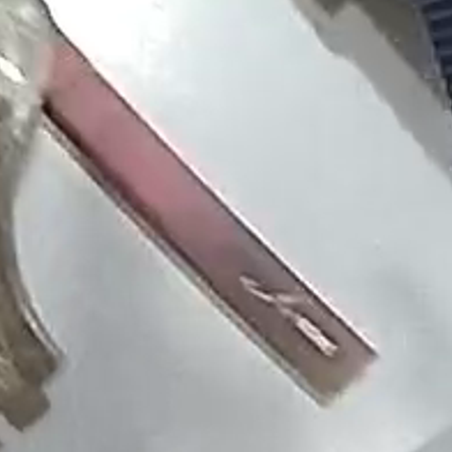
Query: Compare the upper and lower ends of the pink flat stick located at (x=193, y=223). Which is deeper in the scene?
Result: lower
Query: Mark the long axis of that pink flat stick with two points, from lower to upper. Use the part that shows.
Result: (x=352, y=384) and (x=40, y=55)
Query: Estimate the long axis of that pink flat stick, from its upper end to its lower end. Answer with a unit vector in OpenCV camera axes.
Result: x=0.65, y=0.73, z=0.19
